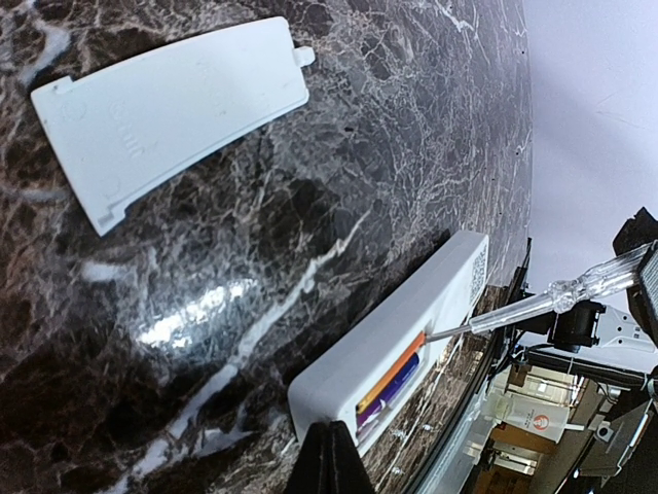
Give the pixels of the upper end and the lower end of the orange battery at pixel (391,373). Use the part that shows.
(425,333) and (356,412)
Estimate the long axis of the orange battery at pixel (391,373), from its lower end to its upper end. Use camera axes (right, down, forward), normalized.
(0.64, -0.39, 0.67)
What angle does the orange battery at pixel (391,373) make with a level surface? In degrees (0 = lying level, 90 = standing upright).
2°.
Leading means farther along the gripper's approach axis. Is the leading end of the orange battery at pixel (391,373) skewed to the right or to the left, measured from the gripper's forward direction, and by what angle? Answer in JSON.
{"direction": "right", "degrees": 41}
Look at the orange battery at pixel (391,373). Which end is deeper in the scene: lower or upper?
Upper.
